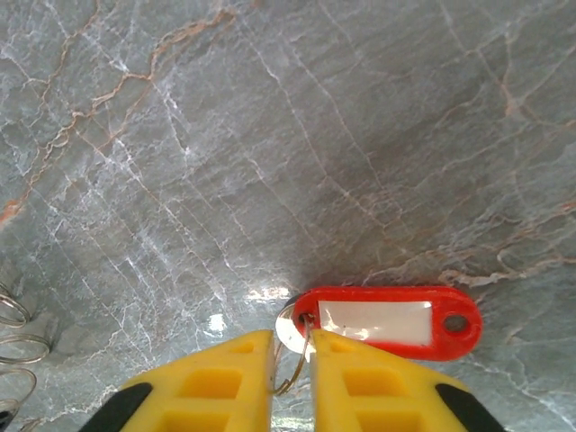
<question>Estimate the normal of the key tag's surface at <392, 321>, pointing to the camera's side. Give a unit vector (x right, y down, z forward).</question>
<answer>(-0.35, 0.24, -0.91)</answer>
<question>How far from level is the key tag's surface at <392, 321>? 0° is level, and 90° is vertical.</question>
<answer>2 degrees</answer>
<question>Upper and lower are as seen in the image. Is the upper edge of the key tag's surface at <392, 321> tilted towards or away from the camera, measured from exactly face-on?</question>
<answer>towards</answer>
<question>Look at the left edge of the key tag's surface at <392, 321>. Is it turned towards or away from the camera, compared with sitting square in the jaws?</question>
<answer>away</answer>
